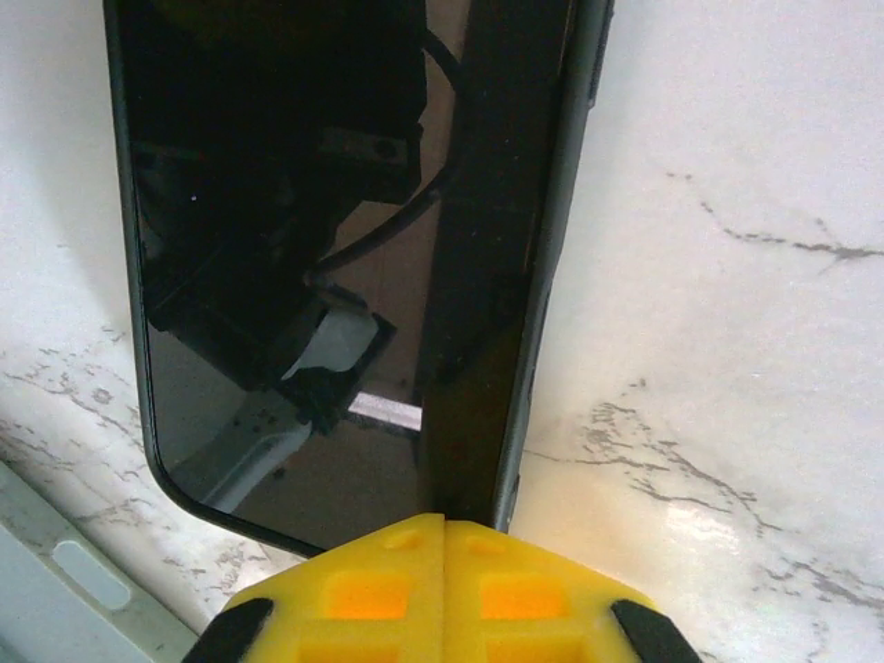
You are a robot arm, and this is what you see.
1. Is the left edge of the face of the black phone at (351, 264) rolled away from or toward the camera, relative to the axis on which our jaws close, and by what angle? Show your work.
Normal (right, down, forward): x=-0.31, y=0.29, z=-0.91
Line between the fingertips: x=1.00, y=0.00, z=-0.01
Result: away by 17°
